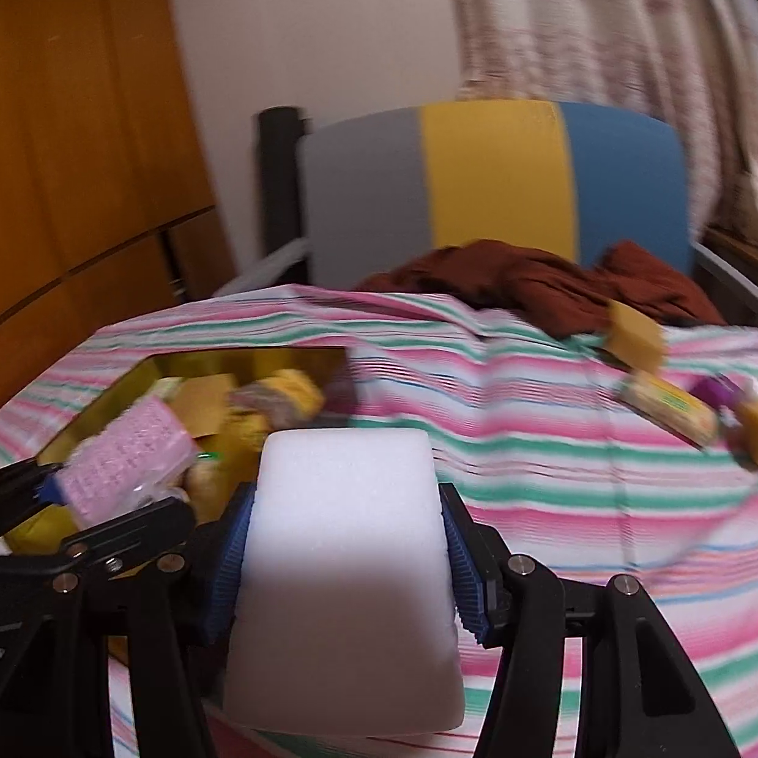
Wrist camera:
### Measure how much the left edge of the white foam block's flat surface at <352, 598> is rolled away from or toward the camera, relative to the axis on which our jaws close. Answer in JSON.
{"direction": "away", "degrees": 3}

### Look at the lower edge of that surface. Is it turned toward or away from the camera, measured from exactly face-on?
Toward.

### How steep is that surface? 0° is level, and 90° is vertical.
10 degrees.

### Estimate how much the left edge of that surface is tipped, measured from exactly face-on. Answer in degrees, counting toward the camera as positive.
-2

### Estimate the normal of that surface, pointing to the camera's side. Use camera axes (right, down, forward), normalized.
[0.01, -0.79, -0.62]

